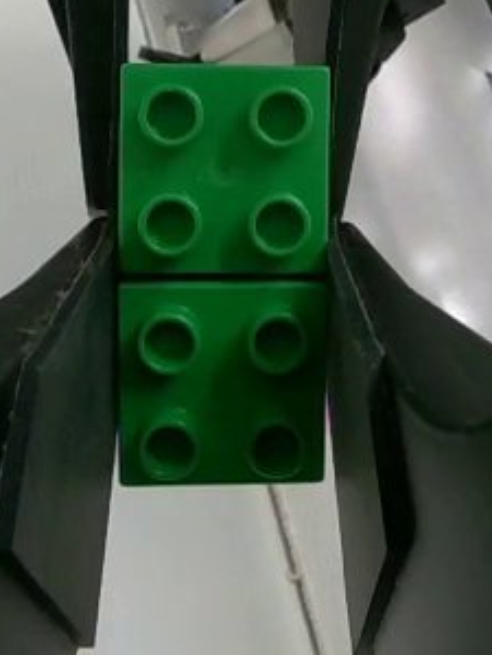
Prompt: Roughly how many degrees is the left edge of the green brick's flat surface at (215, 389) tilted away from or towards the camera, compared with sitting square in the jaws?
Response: towards the camera by 3°

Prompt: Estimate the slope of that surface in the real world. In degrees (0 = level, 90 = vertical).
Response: 56°

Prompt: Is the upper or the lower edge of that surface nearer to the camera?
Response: the upper edge

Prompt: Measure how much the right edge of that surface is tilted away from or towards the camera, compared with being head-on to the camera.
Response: 0°

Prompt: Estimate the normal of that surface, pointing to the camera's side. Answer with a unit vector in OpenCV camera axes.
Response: (0.03, 0.28, -0.96)

